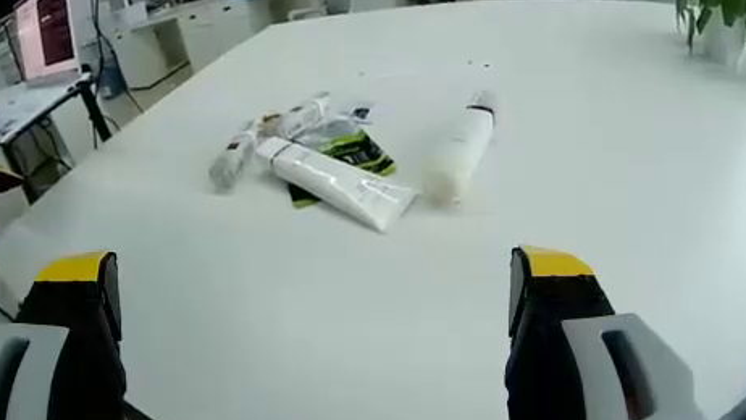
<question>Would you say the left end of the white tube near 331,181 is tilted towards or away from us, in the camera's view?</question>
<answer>away</answer>
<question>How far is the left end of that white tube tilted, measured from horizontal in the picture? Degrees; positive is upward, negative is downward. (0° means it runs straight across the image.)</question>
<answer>26</answer>
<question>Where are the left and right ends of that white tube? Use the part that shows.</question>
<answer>259,144 and 405,216</answer>
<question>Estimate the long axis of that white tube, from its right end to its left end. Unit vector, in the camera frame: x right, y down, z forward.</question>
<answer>(-0.84, -0.42, 0.34)</answer>
